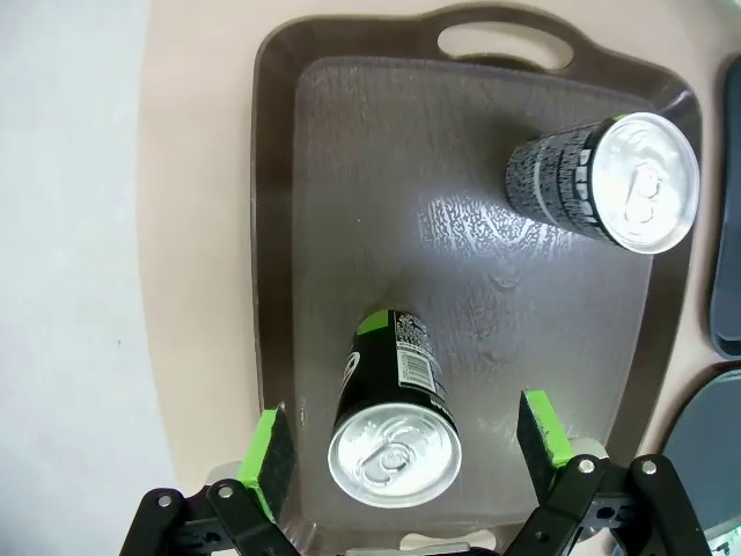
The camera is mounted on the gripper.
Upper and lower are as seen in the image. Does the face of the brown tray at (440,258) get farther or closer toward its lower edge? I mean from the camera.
Farther

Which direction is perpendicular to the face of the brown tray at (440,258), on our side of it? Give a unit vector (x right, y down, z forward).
[-0.01, 0.25, -0.97]

